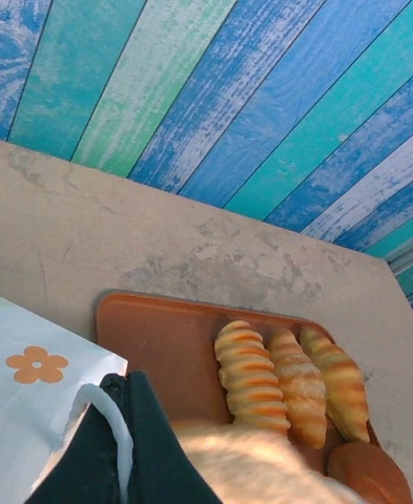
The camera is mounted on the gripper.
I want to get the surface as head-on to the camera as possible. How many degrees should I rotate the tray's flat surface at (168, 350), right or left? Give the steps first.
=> Normal (right, down, forward): (0.57, -0.56, -0.60)
Result: turn it left by 34°
